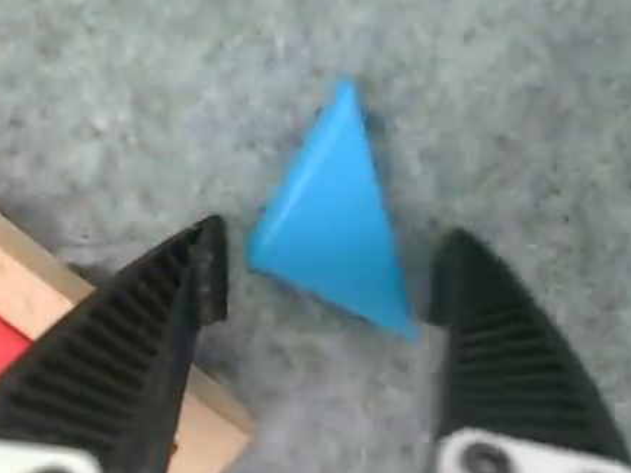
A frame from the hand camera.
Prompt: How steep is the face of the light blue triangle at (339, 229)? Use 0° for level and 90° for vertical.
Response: 1 degree.

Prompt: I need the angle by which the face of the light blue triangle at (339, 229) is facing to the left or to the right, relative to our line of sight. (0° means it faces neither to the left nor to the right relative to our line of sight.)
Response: 16 degrees right.

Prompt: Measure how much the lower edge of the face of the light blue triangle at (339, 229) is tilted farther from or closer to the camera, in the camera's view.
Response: 24 degrees farther.

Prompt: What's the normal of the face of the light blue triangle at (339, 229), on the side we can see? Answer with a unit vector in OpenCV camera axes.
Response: (0.22, 0.41, -0.89)

